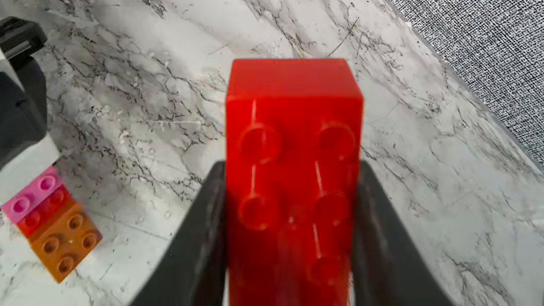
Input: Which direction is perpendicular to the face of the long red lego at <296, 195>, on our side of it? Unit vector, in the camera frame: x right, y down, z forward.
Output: (0.01, 0.50, -0.87)
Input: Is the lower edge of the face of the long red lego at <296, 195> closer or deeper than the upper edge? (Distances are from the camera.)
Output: Deeper.
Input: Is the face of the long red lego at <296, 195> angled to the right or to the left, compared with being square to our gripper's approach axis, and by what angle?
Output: 4° right.
